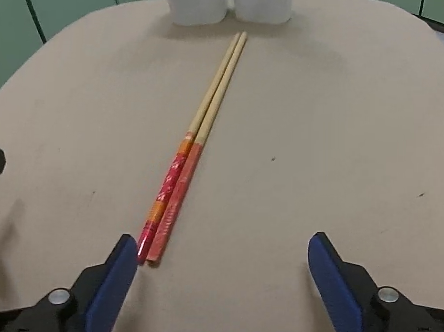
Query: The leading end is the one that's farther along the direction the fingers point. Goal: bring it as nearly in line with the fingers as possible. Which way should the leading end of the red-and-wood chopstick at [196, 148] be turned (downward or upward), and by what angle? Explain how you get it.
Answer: Ends: upper [246, 32]; lower [151, 265]
Axis, lower to upper (right, down, forward): (0.24, -0.76, 0.61)
Fingers: (0.00, -0.28, 0.96)
Result: Turn it downward by 35 degrees
